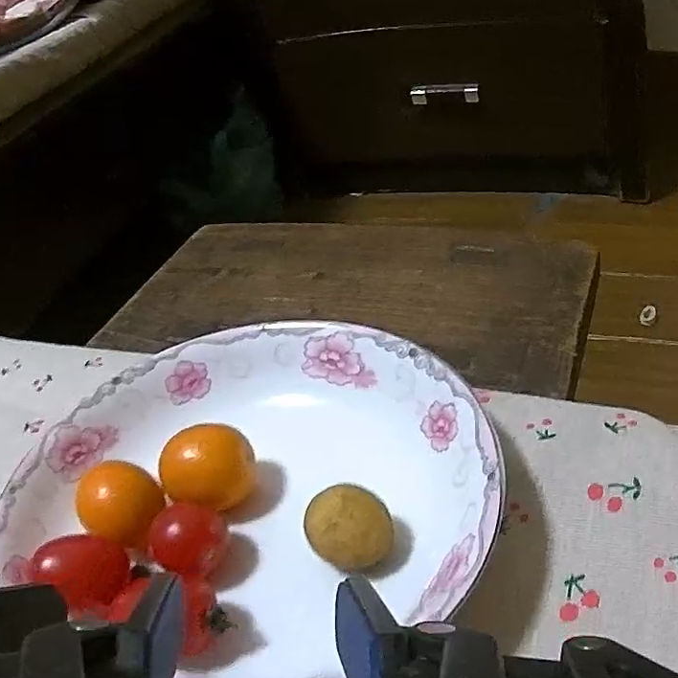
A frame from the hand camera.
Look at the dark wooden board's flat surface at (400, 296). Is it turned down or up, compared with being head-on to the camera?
Up.
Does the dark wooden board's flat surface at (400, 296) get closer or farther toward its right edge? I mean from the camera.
Closer.
